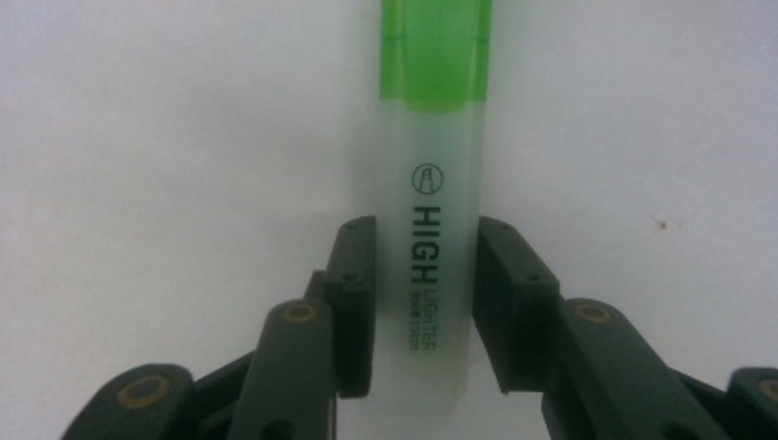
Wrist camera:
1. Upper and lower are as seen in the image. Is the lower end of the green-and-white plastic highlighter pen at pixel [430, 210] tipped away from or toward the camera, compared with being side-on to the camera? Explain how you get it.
Ends: lower [422, 415]; upper [437, 0]
Axis, upper to lower (right, down, forward): (-0.01, 0.97, 0.23)
Result: away
